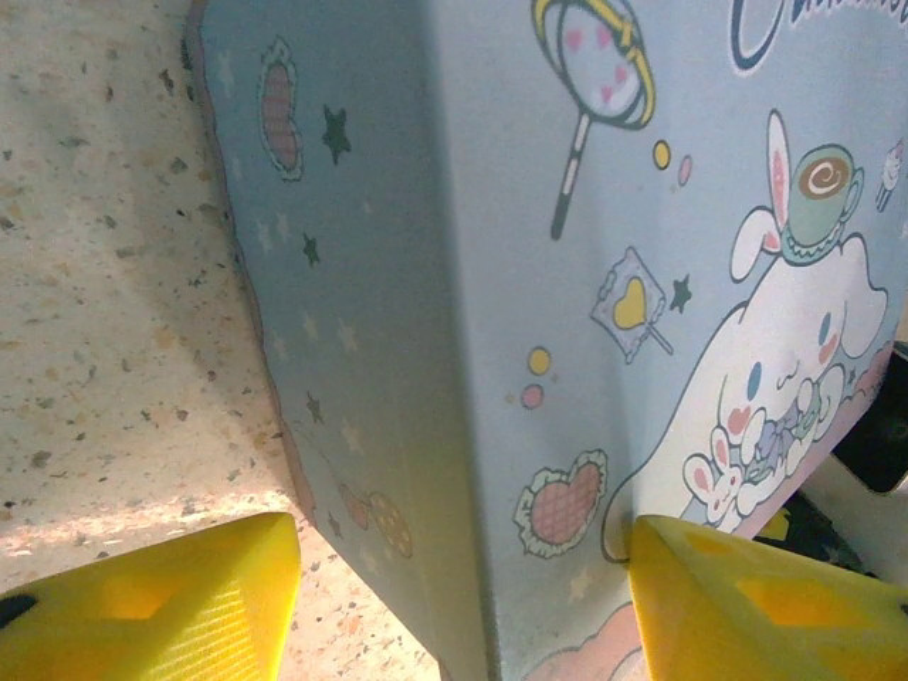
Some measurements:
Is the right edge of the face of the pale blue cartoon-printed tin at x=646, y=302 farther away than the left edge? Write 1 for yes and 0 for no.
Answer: 1
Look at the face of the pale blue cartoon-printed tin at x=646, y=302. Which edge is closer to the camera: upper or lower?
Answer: upper
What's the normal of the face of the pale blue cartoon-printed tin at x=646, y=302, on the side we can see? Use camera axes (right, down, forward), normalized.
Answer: (0.60, 0.24, -0.76)
